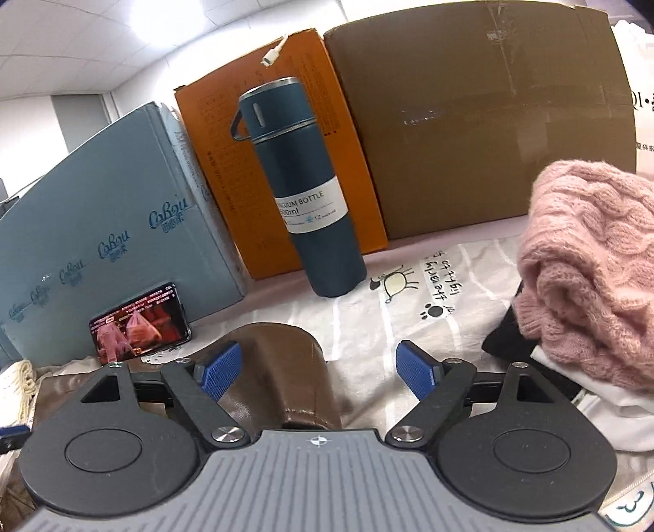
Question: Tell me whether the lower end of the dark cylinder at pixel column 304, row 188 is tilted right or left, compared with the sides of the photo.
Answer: Right.

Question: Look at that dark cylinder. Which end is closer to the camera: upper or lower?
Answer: Upper.

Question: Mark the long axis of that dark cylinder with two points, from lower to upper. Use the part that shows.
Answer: column 345, row 293 and column 261, row 85

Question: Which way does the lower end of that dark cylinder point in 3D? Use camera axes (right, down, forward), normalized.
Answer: [0.34, 0.84, 0.41]

